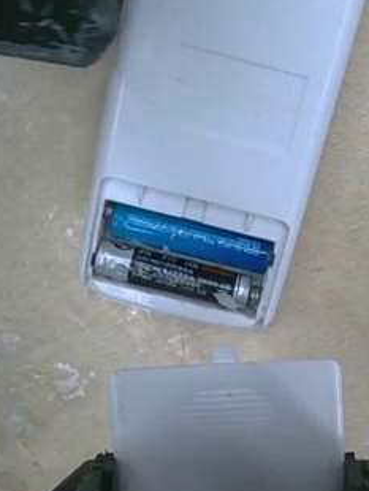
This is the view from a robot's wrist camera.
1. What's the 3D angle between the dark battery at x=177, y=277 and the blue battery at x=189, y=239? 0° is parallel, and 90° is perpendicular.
1°
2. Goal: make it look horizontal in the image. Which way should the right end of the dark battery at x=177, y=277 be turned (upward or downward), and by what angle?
Turn it 14° up
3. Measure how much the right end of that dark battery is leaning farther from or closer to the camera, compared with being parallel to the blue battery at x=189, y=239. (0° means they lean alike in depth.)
1° closer
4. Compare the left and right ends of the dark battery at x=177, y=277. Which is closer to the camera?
Right
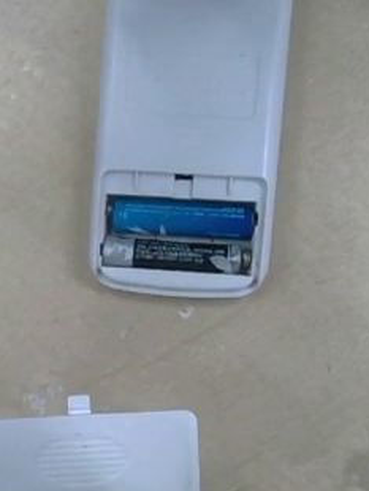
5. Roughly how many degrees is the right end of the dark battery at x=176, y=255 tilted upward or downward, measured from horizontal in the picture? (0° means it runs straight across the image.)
3° down
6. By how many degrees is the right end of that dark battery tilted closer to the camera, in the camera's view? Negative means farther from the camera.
5
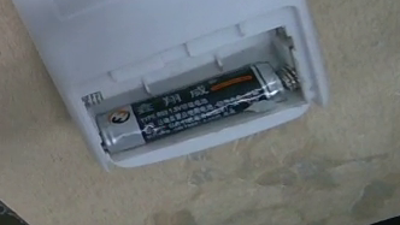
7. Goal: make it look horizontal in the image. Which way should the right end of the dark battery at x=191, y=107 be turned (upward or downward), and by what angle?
Turn it 19° down
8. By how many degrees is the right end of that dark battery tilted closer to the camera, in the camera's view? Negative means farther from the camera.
-4
